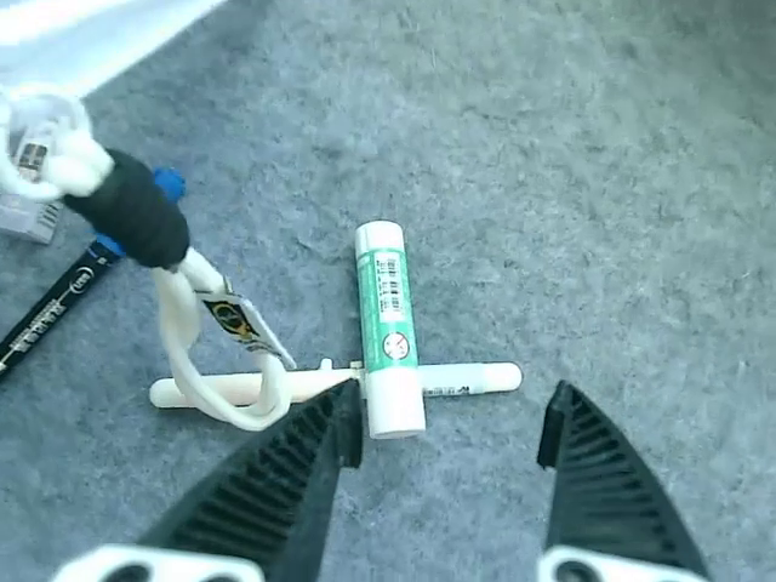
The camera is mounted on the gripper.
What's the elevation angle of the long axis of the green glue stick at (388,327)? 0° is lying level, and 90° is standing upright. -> 6 deg
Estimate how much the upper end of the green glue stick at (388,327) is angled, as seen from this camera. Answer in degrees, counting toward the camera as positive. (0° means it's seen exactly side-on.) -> -14
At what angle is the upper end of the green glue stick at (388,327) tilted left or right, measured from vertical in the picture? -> left by 5 deg
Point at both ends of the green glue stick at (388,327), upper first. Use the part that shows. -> (380,220) and (397,438)
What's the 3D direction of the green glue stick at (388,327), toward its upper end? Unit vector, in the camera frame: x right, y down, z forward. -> (-0.08, -0.95, 0.30)
